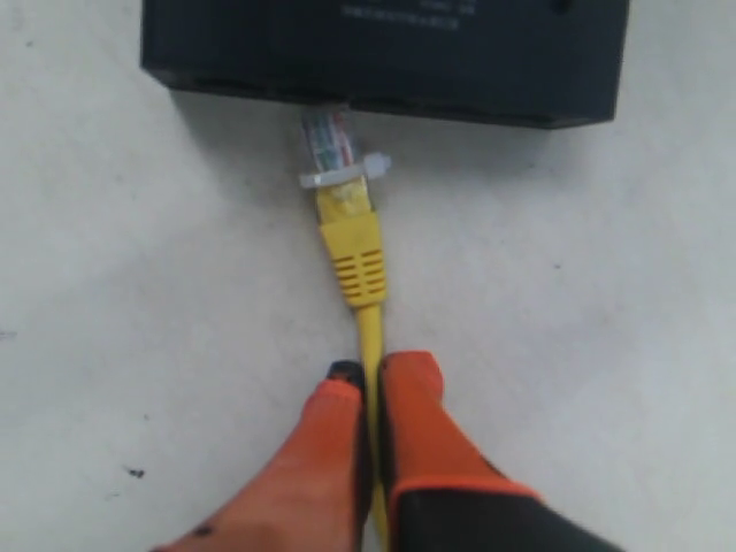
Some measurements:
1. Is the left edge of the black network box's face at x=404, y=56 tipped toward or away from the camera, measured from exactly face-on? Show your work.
Normal (right, down, forward): x=0.16, y=0.21, z=-0.96
Result: Toward the camera
